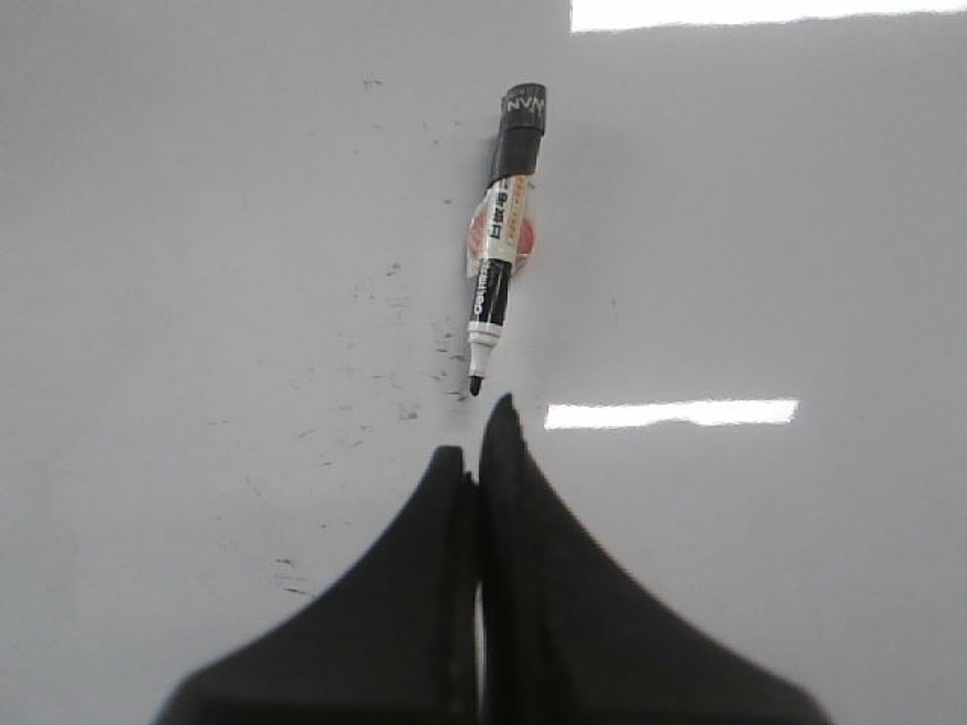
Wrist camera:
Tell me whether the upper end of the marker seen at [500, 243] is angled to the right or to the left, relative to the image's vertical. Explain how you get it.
Ends: upper [530, 82]; lower [472, 394]
Result: To the right
